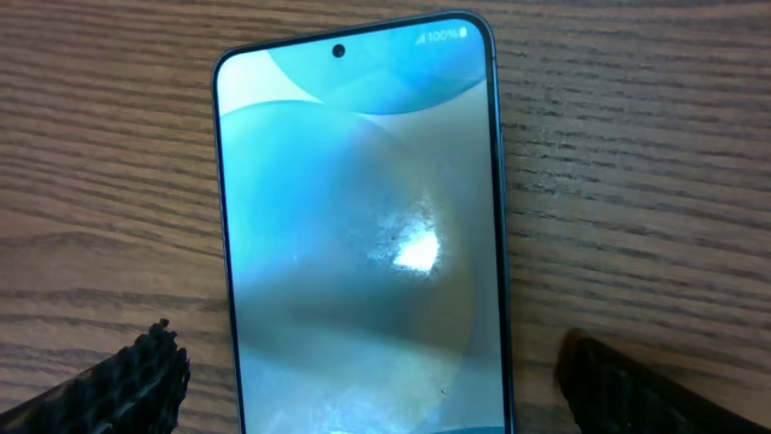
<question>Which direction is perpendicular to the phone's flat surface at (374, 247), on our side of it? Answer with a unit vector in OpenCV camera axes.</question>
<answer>[-0.18, 0.06, -0.98]</answer>
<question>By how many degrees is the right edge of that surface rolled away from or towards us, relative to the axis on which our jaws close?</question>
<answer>10 degrees towards.</answer>
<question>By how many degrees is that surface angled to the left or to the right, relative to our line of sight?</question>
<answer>12 degrees left.</answer>
